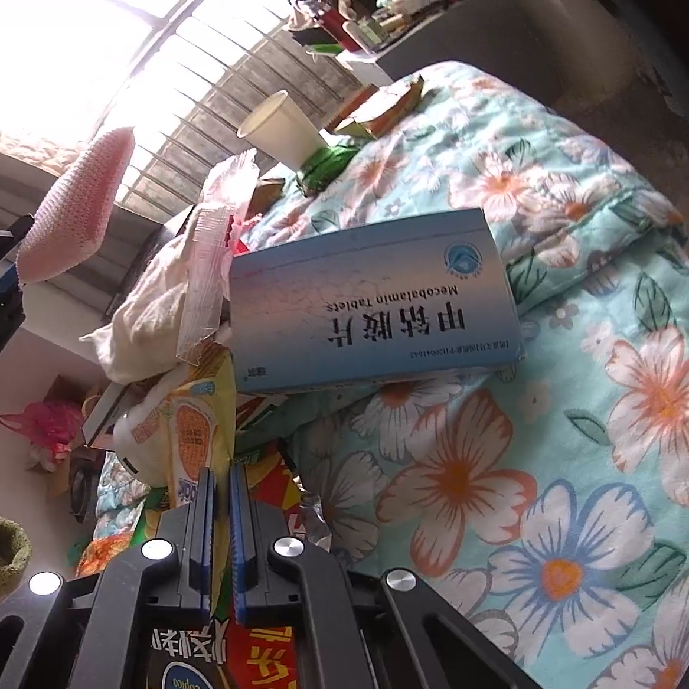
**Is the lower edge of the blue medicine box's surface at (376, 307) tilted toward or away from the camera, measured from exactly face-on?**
toward the camera

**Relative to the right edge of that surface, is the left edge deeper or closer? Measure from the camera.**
deeper

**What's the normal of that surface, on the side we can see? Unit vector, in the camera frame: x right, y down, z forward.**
(-0.23, -0.17, -0.96)

